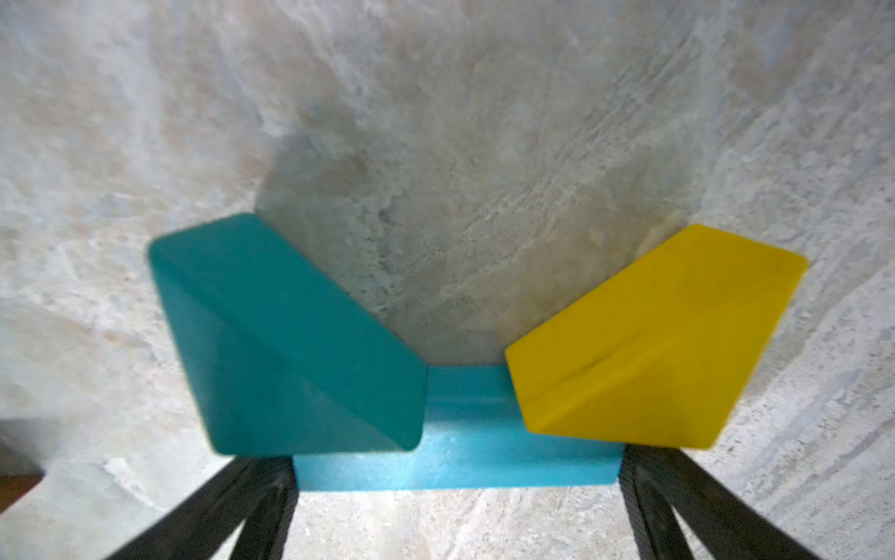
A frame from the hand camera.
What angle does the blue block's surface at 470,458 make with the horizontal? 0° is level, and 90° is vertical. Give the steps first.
Normal (right, down, forward): (0.01, 0.41, -0.91)
Up: (0.05, 0.33, -0.94)
Result: 6°
